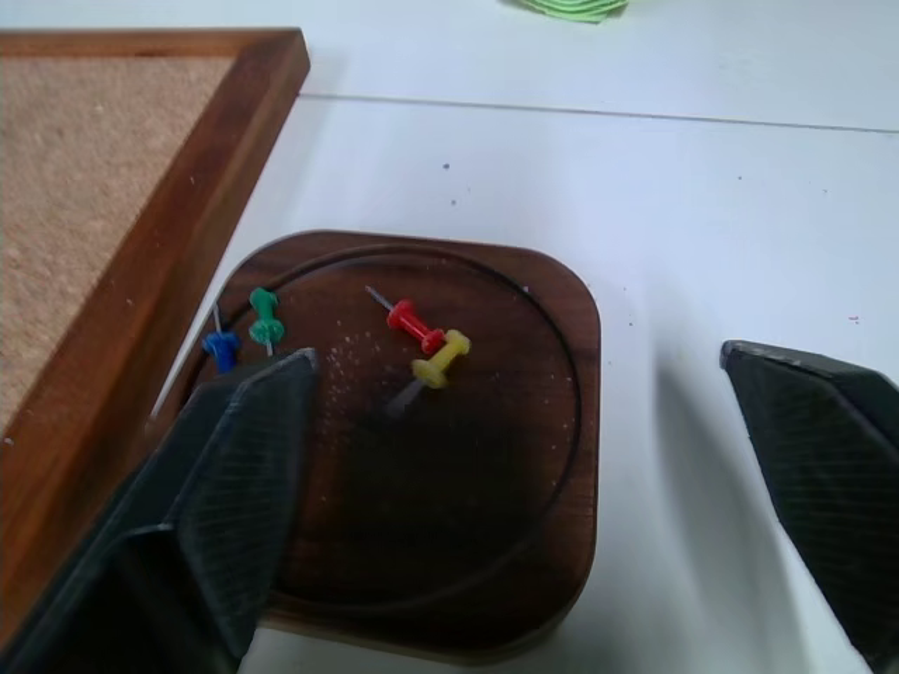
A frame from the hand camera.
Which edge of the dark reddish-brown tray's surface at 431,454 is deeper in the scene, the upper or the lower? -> The upper edge
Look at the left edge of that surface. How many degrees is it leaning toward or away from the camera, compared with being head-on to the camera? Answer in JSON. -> {"direction": "away", "degrees": 3}
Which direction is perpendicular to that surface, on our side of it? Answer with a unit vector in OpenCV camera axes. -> x=-0.01, y=-0.61, z=-0.79
